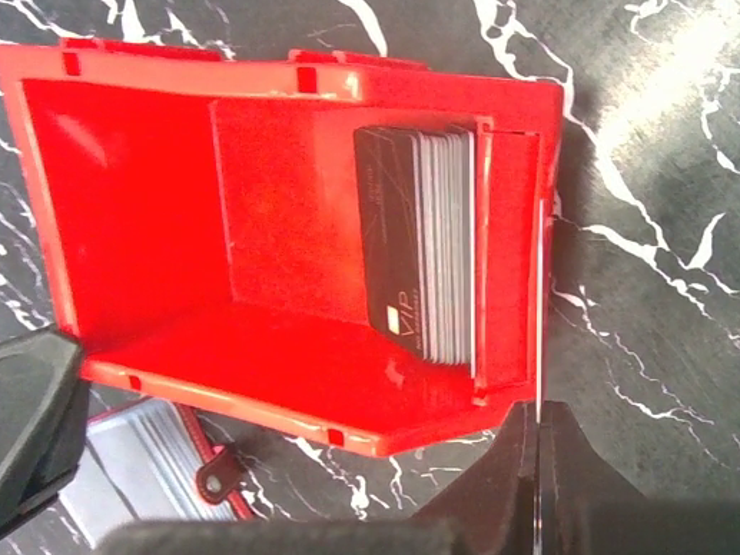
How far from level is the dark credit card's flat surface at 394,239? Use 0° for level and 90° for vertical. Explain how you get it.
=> Normal (right, down, forward): [-0.89, 0.17, -0.42]
Up: [-0.55, 0.27, -0.79]
Result: 30°.
